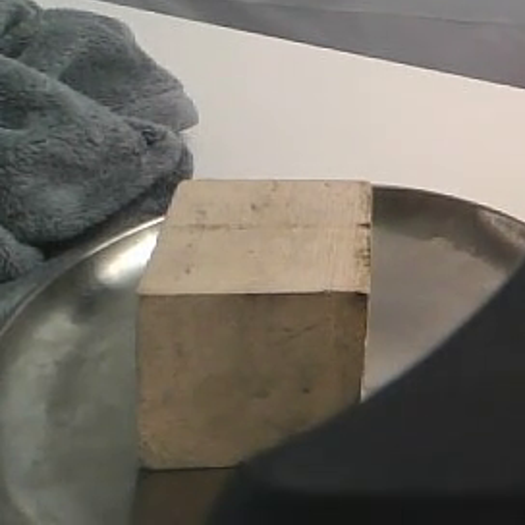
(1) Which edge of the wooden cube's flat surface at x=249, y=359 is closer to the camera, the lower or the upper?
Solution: upper
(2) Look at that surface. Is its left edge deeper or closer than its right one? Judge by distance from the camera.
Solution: deeper
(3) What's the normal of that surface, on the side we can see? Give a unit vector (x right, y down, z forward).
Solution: (-0.13, 0.55, -0.83)
